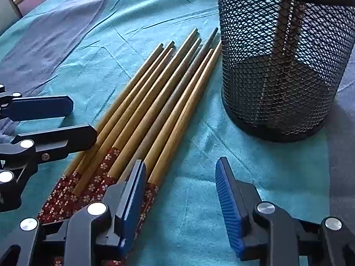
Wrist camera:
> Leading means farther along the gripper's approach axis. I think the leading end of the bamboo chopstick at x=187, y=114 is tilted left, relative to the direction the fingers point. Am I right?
No
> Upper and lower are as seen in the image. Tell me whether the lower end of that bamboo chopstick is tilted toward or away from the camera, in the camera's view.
Toward the camera
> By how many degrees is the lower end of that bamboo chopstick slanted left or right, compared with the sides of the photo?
Left by 26 degrees
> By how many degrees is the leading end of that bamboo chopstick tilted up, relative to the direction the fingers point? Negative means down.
40
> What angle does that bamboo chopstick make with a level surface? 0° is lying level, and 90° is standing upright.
0 degrees
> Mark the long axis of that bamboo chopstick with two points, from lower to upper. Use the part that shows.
x=152, y=184 and x=220, y=43
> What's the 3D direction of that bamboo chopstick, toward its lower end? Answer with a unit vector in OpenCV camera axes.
(-0.39, 0.80, -0.45)
